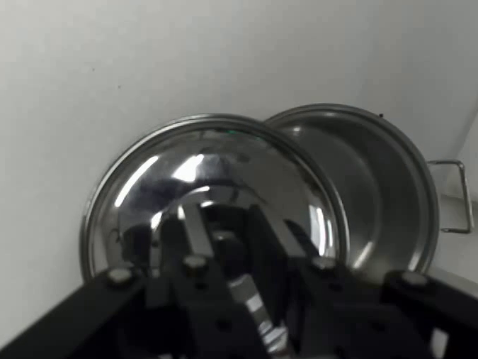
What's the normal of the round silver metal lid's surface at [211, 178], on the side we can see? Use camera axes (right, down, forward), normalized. x=0.16, y=-0.03, z=-0.99
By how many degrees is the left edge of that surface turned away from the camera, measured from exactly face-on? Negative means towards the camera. -6
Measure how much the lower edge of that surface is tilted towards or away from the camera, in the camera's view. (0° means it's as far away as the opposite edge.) 2 degrees towards
